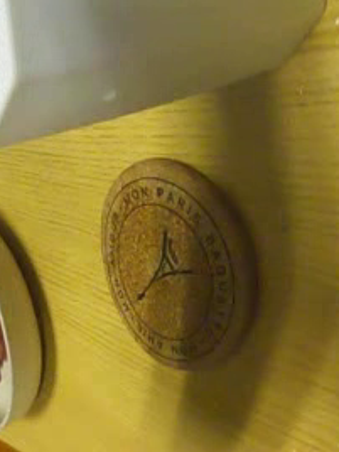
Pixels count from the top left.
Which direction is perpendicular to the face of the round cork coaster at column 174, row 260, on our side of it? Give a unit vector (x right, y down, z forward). x=-0.72, y=0.27, z=-0.63
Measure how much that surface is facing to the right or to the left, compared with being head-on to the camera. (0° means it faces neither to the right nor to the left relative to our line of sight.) 49° left
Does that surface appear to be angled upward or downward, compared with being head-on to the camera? Down
